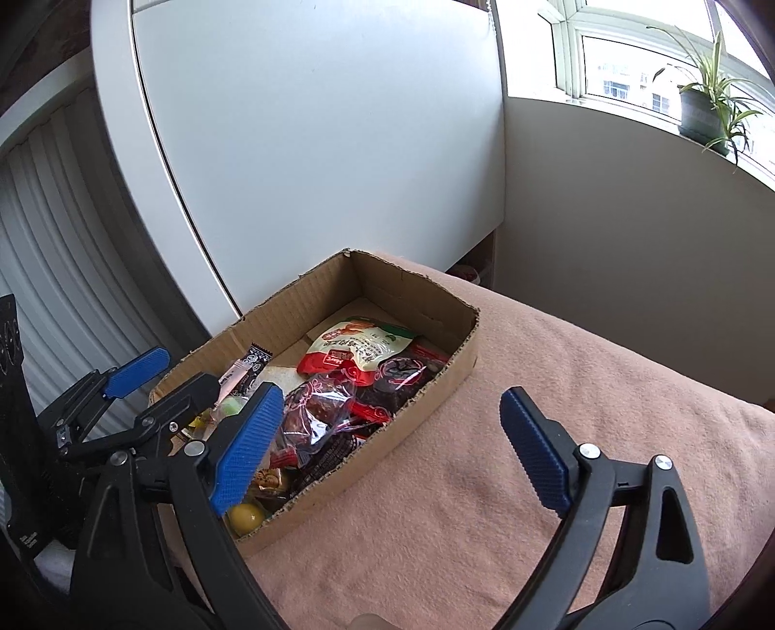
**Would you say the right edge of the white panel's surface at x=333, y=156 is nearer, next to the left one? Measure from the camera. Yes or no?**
No

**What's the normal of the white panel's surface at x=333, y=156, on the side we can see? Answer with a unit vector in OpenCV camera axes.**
x=0.71, y=0.40, z=-0.59

